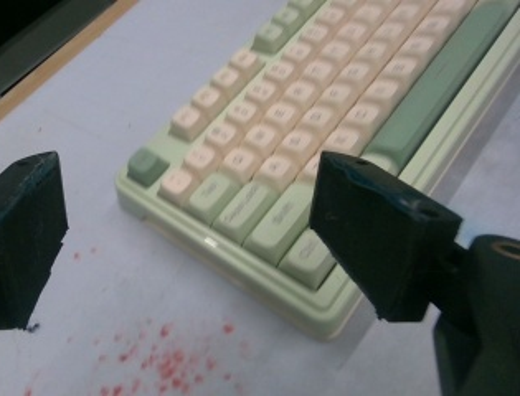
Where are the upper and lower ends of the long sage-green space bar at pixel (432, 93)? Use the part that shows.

(503, 1) and (379, 164)

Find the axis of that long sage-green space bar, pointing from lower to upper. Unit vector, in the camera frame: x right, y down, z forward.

[0.58, -0.71, 0.40]

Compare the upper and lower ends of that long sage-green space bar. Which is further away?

Upper

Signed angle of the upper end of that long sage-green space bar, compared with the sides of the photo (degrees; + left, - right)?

-37

